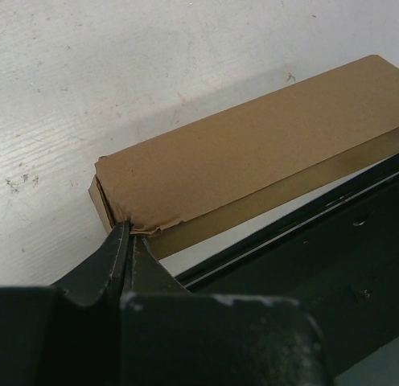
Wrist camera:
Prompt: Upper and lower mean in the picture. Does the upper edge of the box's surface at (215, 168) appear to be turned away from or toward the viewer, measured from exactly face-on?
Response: away

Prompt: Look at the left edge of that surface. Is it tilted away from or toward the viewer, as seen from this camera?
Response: toward

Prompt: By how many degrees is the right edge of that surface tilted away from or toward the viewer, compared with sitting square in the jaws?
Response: 1 degree away

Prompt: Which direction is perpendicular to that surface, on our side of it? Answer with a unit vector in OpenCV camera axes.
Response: (0.17, -0.50, -0.85)

